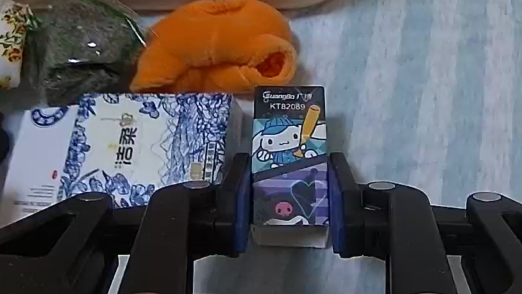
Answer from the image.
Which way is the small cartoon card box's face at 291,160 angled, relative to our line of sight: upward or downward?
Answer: upward
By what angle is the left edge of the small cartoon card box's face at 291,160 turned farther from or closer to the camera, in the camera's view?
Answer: farther from the camera by 4°
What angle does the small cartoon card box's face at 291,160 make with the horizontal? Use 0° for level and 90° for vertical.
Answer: 5°
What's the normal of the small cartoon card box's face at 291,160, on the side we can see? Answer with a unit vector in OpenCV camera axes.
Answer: [-0.12, -0.48, -0.87]
